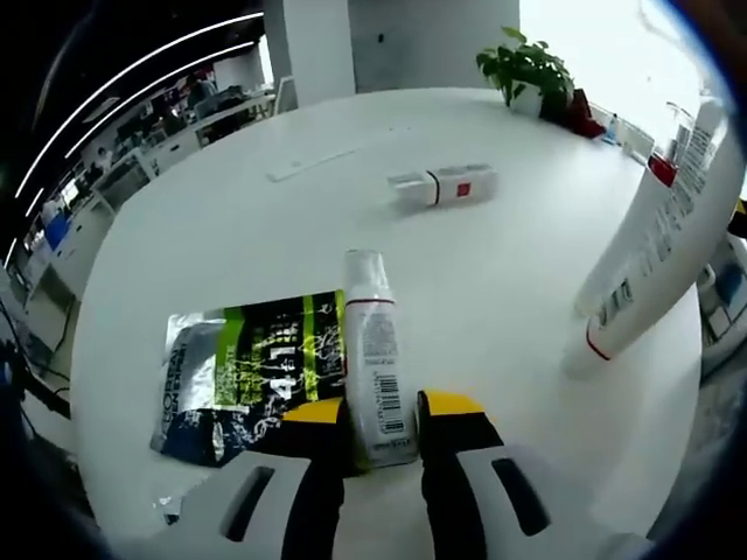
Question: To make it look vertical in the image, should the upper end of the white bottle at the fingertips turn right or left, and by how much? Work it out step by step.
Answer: Ends: upper (361, 249); lower (386, 466)
Result: turn it 7° right

